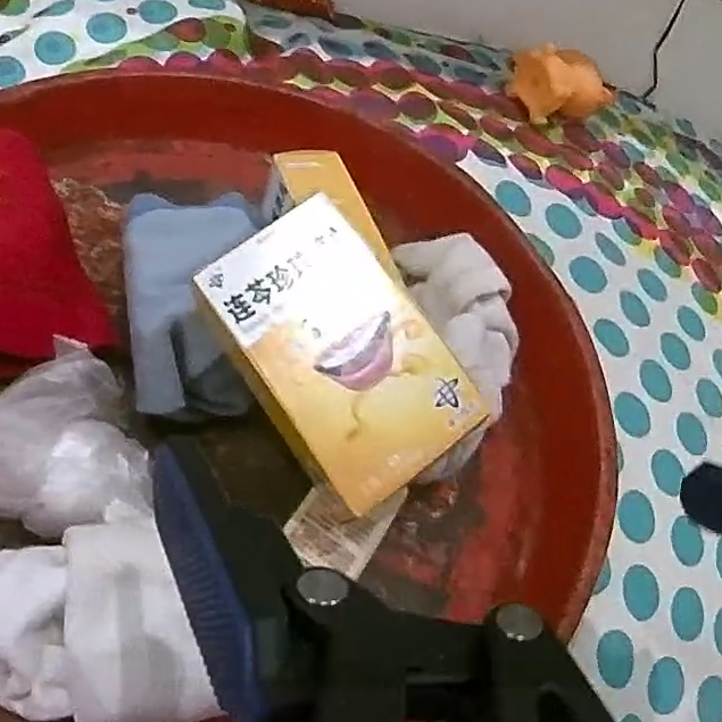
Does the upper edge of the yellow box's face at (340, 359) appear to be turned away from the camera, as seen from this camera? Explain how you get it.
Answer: Normal (right, down, forward): x=0.20, y=-0.29, z=-0.94
Result: yes
